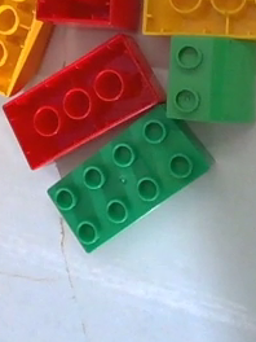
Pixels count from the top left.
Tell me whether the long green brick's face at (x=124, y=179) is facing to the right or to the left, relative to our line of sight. left
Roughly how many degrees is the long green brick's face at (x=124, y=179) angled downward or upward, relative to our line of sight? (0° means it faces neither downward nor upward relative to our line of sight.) 13° down
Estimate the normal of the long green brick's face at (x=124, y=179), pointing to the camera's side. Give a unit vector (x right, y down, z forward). [-0.23, 0.20, -0.95]
